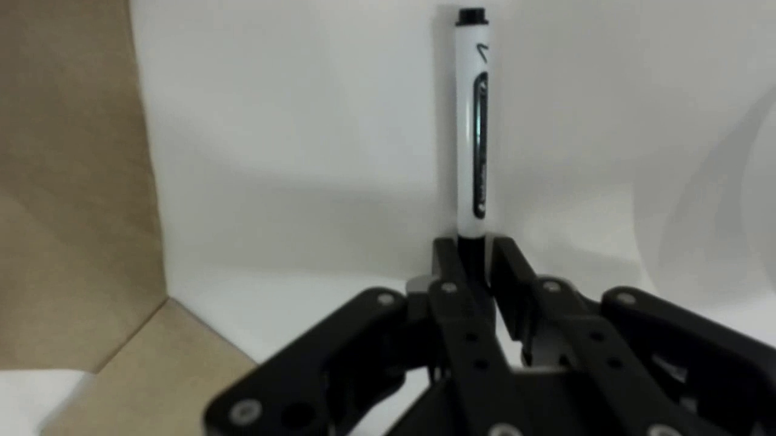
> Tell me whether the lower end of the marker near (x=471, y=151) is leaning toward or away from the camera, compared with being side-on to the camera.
away from the camera
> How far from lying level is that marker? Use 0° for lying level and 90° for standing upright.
0 deg
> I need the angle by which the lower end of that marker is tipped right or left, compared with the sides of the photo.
0 deg
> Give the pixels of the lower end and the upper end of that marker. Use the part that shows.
(x=470, y=282) and (x=472, y=8)
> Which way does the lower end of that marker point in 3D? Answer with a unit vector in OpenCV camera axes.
[0.06, 0.94, 0.34]
